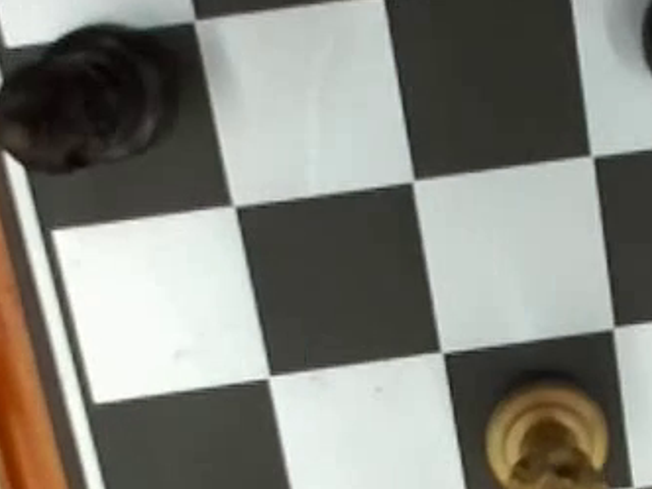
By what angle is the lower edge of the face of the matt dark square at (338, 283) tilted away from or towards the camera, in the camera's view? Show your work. Normal (right, down, forward): x=-0.11, y=0.21, z=-0.97
Result: Away from the camera by 14 deg.
